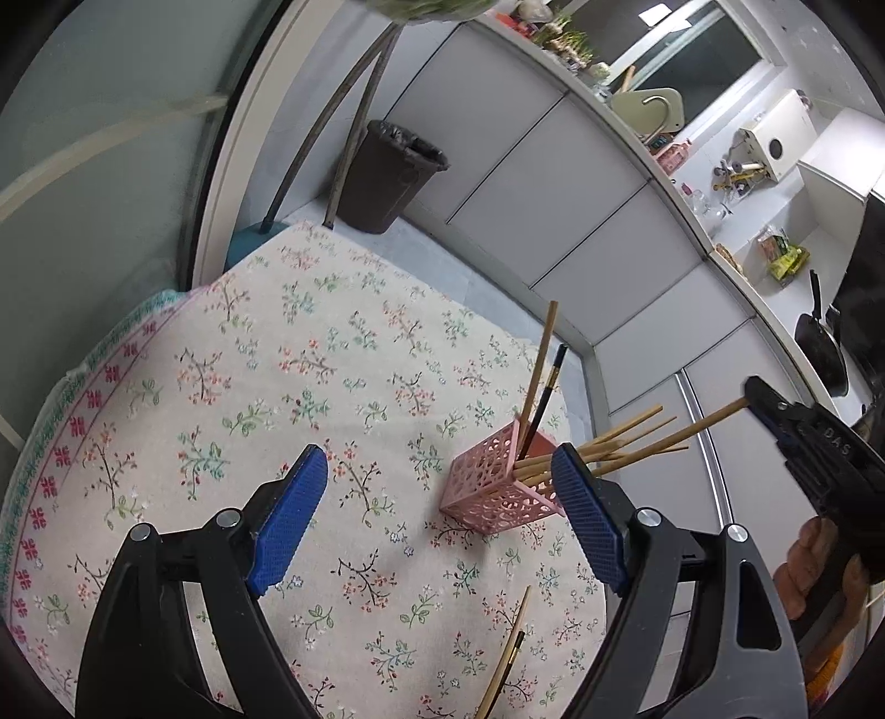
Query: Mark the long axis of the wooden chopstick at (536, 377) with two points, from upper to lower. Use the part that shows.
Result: (554, 301) and (514, 452)
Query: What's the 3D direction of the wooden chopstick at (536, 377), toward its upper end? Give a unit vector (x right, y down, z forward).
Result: (0.19, -0.96, -0.23)
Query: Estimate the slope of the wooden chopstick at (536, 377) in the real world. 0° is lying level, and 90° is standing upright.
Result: 49°
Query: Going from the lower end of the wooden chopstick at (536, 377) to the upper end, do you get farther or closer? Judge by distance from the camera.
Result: Closer
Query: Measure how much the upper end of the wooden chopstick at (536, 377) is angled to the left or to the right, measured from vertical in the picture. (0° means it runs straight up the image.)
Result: 15° to the right
